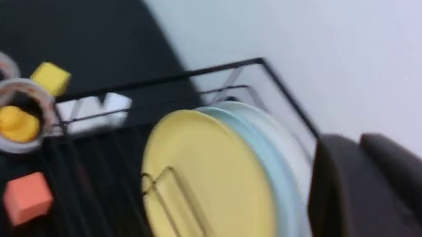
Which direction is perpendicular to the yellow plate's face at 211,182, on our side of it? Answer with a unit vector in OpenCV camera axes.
(-0.72, 0.02, -0.69)
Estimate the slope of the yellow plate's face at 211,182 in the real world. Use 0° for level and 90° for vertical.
72 degrees.
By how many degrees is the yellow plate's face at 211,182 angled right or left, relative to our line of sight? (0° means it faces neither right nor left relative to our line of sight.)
47 degrees left.
